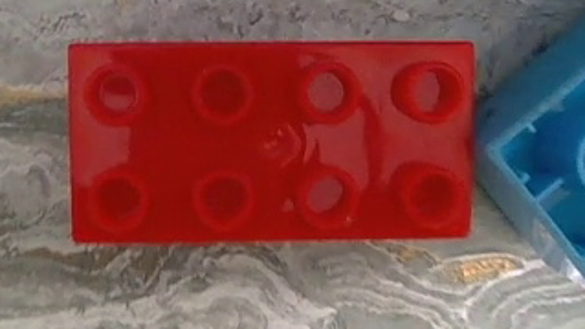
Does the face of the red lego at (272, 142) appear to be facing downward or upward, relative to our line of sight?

Downward.

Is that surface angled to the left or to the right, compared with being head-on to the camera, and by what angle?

7° to the right.

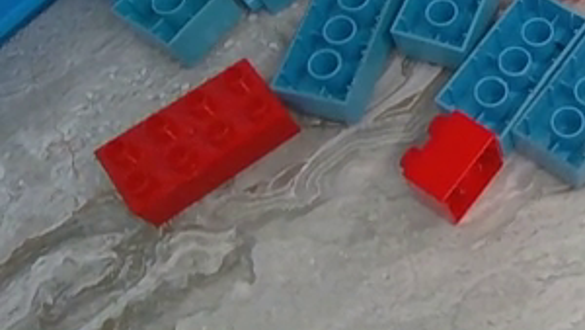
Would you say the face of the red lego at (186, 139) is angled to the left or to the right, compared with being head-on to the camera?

To the left.

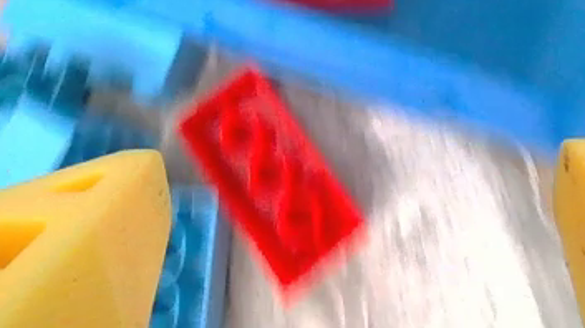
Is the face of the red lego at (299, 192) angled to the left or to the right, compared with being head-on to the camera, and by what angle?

12° to the left.

